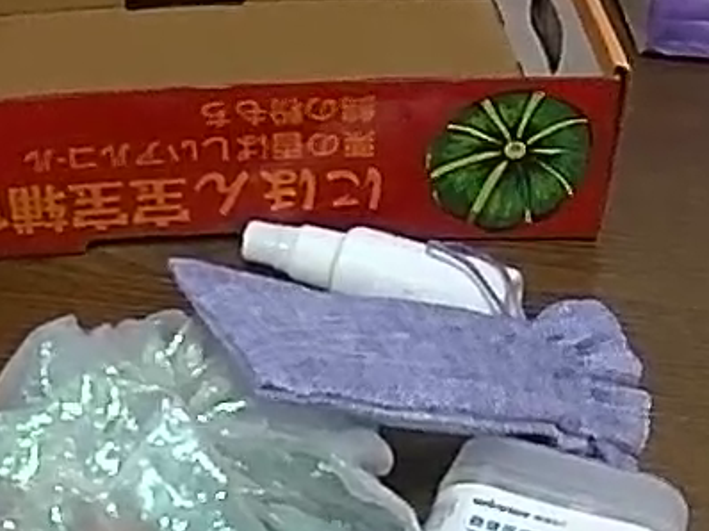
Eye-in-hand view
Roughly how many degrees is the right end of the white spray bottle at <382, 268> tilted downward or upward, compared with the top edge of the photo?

Down by 11 degrees.

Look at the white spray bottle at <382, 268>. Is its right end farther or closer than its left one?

Closer.

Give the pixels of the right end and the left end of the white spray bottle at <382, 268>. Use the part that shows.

<524, 296> and <240, 242>

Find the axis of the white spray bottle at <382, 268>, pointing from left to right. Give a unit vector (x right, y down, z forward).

(0.88, 0.16, -0.44)

